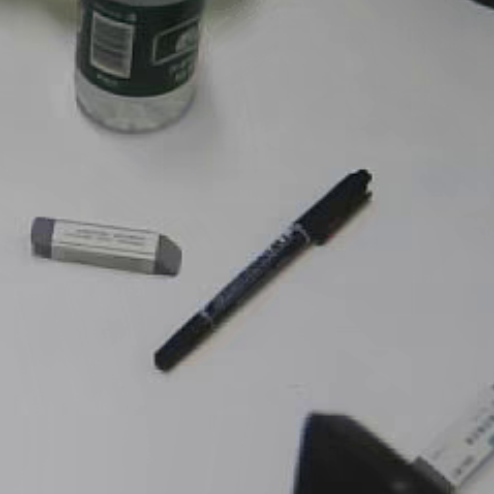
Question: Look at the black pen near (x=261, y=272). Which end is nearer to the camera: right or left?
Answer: Left

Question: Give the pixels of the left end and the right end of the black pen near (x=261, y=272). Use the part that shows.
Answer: (x=155, y=364) and (x=372, y=175)

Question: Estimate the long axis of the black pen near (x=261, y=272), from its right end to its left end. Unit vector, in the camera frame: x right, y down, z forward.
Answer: [-0.63, 0.55, -0.54]

